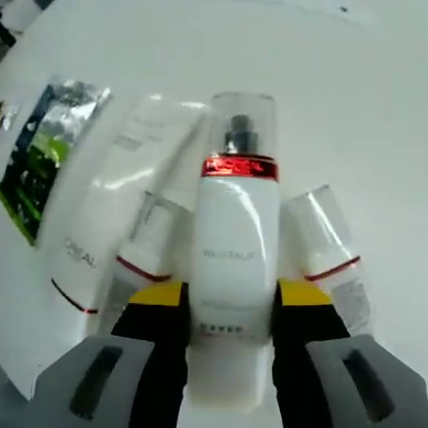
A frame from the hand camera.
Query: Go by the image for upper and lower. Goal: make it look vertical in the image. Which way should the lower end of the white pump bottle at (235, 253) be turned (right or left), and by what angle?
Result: turn it right by 4 degrees
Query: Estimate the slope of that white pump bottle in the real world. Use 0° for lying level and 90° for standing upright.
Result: 0 degrees
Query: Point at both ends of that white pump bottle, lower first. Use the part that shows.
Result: (224, 409) and (243, 93)
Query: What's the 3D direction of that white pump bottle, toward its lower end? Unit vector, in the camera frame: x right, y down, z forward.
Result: [-0.08, 0.99, -0.12]
